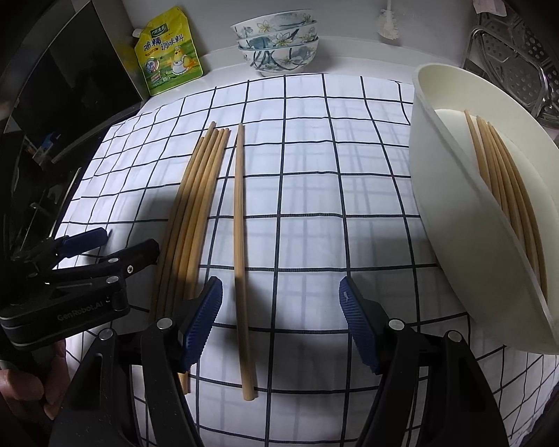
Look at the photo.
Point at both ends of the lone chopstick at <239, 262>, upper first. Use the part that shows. <241, 123> and <250, 400>
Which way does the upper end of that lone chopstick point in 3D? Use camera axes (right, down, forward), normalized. (-0.09, -0.88, 0.47)
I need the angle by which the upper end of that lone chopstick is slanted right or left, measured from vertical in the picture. 2 degrees left
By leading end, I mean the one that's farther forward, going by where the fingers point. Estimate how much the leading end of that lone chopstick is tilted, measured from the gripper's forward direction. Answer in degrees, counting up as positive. 49
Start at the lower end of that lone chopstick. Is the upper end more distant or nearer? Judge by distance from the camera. More distant
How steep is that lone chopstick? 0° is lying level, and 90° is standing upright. 0 degrees
